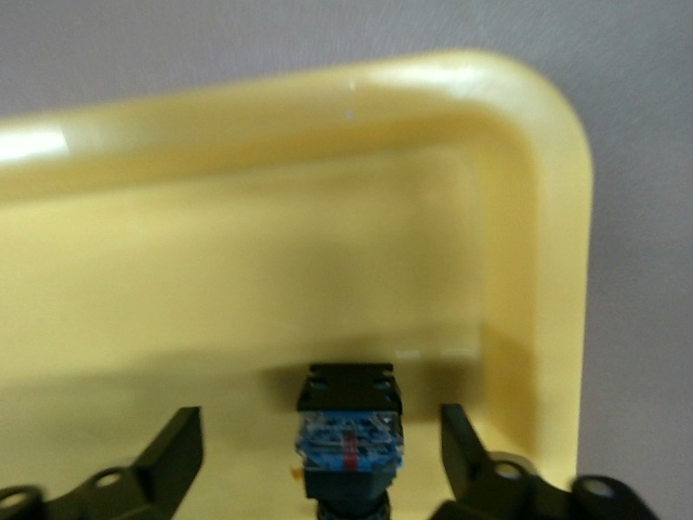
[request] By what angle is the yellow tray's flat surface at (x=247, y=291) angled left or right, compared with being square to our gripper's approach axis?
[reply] left by 3°
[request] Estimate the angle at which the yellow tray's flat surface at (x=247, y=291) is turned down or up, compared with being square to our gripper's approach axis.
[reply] down by 13°
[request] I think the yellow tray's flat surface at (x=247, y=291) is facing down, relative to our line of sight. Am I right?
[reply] yes
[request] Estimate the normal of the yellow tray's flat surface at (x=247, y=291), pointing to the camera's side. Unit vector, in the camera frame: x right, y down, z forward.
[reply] [-0.04, 0.34, -0.94]
